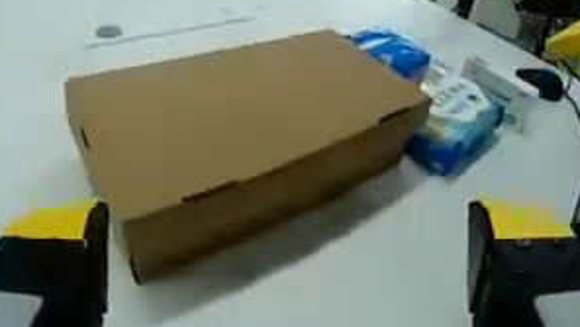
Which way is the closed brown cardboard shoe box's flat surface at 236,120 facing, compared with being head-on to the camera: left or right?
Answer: right
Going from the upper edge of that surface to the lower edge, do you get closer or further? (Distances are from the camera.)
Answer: closer
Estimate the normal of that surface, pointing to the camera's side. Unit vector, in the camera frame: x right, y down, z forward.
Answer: x=0.16, y=-0.70, z=-0.69
